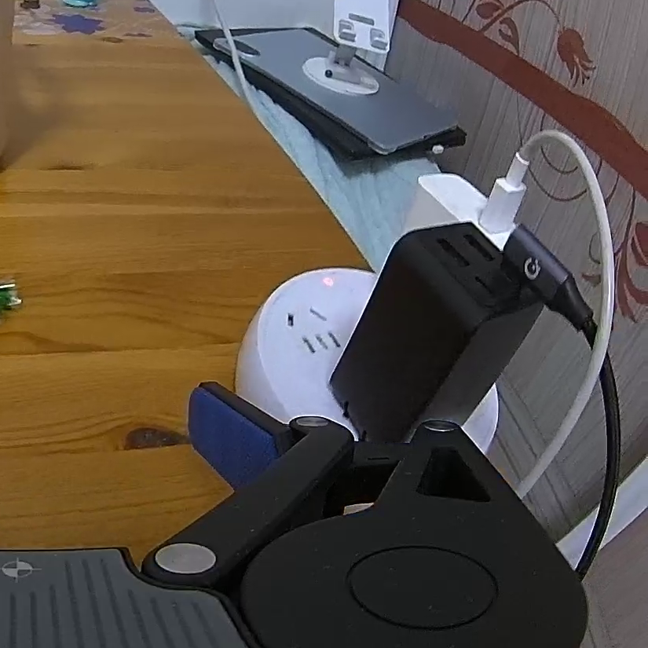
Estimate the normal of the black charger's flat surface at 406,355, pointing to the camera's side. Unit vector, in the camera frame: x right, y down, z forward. (-0.77, 0.18, -0.61)
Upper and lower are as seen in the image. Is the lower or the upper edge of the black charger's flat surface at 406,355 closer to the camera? upper
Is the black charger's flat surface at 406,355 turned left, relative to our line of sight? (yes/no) yes
